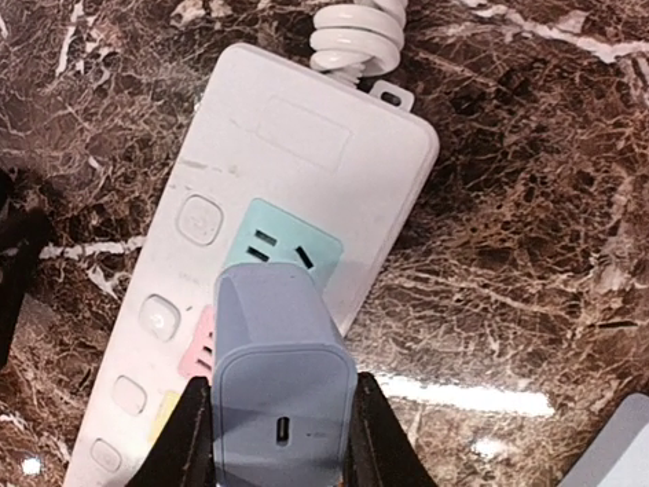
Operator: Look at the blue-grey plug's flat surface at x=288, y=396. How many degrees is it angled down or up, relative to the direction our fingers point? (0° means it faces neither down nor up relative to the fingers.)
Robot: 22 degrees up.
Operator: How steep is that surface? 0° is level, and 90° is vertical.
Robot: 26 degrees.
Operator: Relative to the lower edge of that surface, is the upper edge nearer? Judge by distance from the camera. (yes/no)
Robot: Yes.
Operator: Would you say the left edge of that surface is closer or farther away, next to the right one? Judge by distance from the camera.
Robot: Closer.
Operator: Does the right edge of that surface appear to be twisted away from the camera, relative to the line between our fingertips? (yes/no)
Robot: Yes.
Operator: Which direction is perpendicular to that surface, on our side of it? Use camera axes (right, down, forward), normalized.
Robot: x=0.22, y=0.23, z=-0.95
